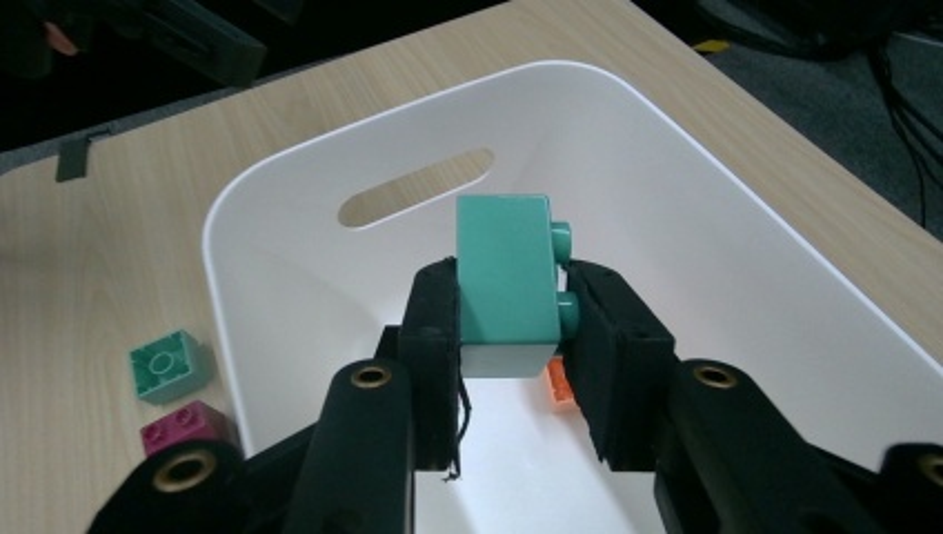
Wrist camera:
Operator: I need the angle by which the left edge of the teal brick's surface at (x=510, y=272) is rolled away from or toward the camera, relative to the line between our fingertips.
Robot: away from the camera by 4 degrees
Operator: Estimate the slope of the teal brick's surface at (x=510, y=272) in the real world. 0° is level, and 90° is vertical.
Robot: 8 degrees
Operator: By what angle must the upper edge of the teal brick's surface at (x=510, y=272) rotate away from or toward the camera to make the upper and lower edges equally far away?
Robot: turn it toward the camera by 23 degrees
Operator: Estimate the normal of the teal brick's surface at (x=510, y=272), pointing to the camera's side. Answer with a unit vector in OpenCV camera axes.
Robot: x=-0.06, y=-0.40, z=-0.91
